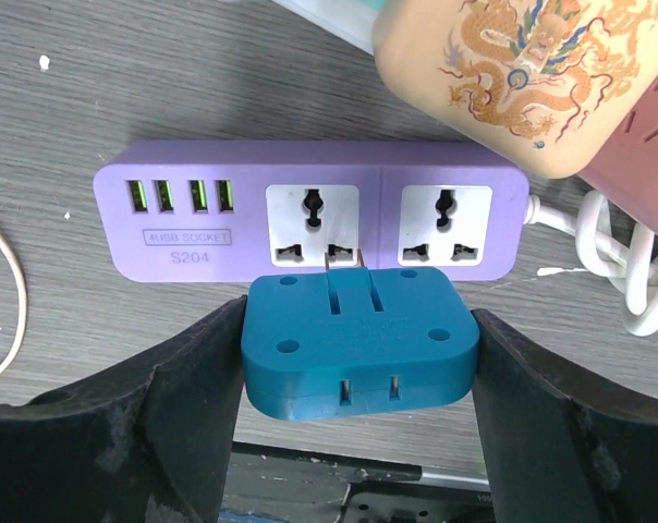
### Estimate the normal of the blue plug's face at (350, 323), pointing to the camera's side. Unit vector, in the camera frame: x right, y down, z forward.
[-0.02, -0.87, -0.49]

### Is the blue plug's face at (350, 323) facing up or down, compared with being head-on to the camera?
Up.

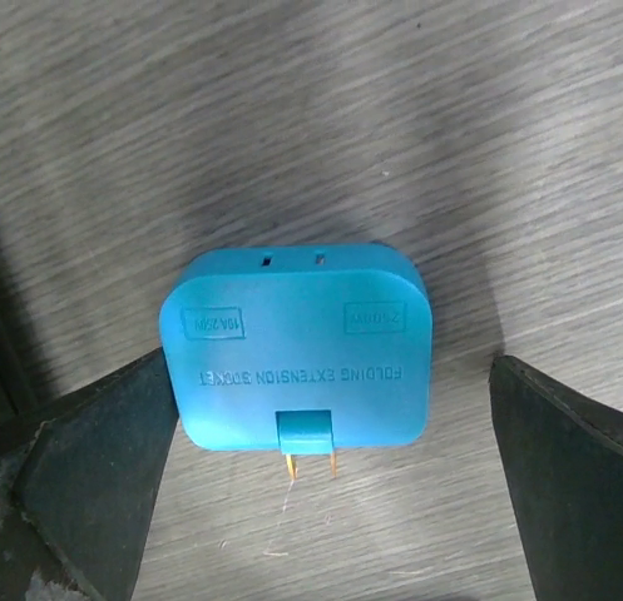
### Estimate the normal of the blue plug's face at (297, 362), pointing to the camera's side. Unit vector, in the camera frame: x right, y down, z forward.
[-0.07, 0.40, -0.91]

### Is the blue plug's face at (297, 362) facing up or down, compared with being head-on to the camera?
Down.

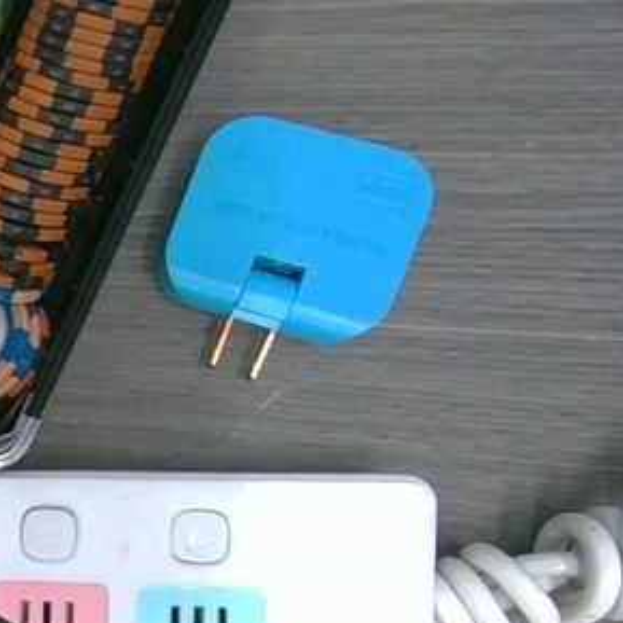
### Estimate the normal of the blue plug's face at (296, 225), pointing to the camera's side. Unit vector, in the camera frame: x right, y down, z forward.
[0.32, -0.19, -0.93]

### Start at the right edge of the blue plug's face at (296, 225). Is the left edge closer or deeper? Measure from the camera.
Closer.

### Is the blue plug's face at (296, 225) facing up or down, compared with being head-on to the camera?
Up.

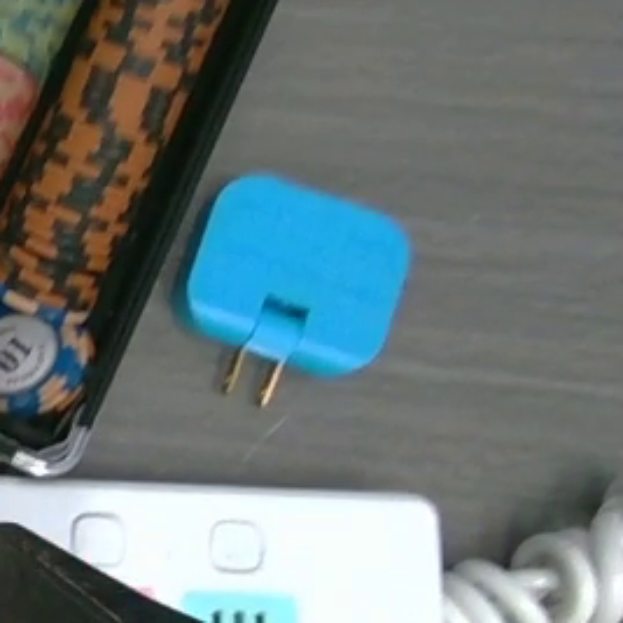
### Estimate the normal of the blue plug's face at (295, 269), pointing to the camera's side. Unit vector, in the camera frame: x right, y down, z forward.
[0.43, -0.24, -0.87]

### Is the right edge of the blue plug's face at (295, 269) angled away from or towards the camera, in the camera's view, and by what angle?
Away by 26°.

